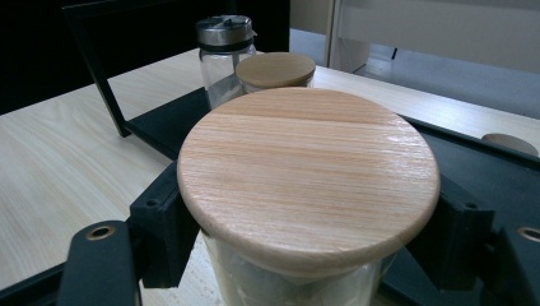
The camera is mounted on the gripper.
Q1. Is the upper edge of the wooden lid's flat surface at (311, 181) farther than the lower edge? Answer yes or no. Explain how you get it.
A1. Normal (right, down, forward): x=0.00, y=-0.75, z=-0.66
Result: yes

